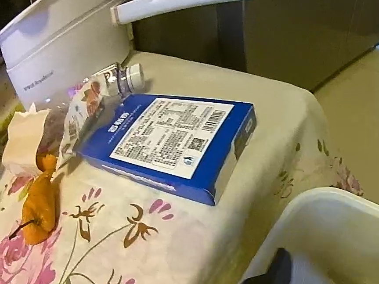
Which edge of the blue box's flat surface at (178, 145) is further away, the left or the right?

The left edge

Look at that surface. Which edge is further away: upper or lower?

The upper edge

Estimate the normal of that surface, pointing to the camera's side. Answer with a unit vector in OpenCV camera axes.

x=-0.30, y=-0.68, z=-0.67

